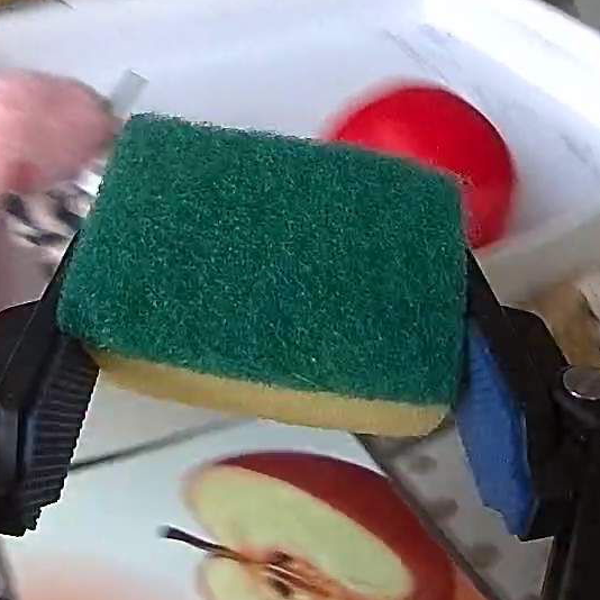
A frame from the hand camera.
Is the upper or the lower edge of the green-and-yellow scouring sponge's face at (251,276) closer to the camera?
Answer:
Lower
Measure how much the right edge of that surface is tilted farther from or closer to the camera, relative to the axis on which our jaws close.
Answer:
Farther by 1°
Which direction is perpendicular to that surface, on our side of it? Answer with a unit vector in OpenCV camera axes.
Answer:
(0.08, -0.35, -0.93)
